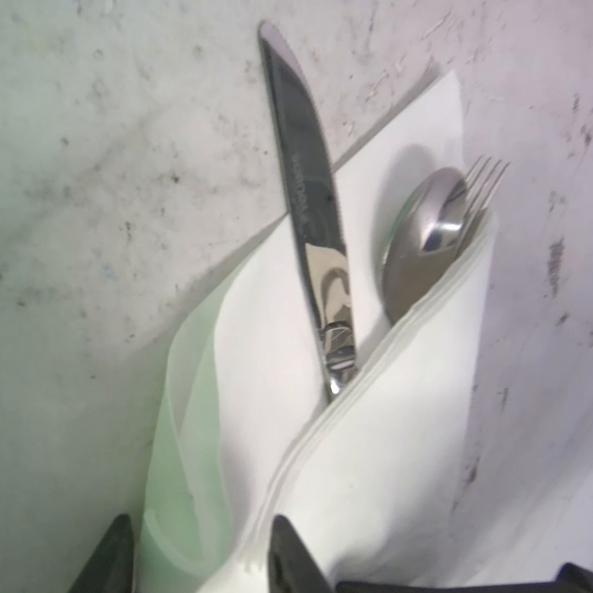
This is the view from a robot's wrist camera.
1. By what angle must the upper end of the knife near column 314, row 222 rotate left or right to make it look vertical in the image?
Turn it 11 deg right
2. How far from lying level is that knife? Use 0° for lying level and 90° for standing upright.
3 deg
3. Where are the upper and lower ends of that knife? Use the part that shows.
column 273, row 18 and column 348, row 396
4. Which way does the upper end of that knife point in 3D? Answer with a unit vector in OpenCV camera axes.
x=-0.22, y=-0.95, z=-0.20
